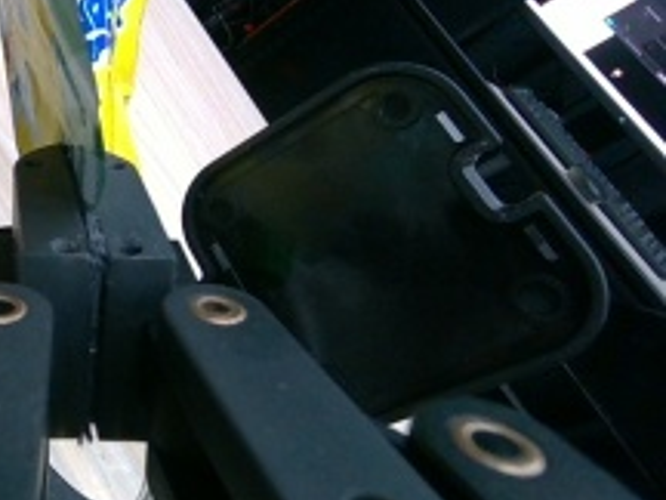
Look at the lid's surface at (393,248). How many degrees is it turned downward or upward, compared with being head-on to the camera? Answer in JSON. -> {"direction": "down", "degrees": 3}
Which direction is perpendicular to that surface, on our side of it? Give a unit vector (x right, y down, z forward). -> (-0.20, 0.06, -0.98)
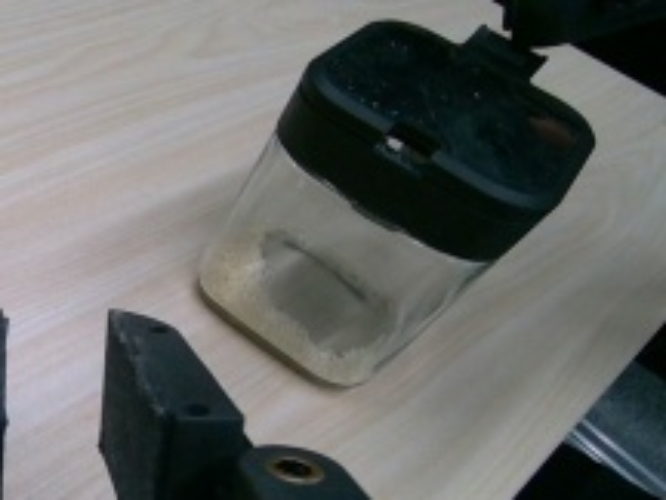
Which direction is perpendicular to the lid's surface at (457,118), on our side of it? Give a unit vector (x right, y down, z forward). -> (0.47, -0.68, -0.57)
